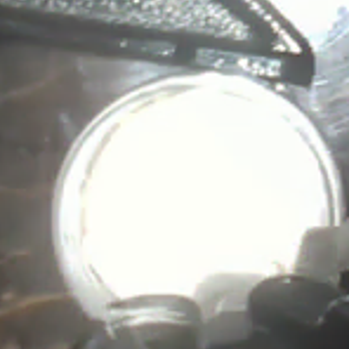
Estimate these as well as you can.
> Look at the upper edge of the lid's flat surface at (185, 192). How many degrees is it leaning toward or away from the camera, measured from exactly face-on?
0 degrees
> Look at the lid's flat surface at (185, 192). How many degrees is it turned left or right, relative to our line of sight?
left by 6 degrees
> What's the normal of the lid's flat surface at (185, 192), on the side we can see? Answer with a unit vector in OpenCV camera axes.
(-0.11, -0.02, -0.99)
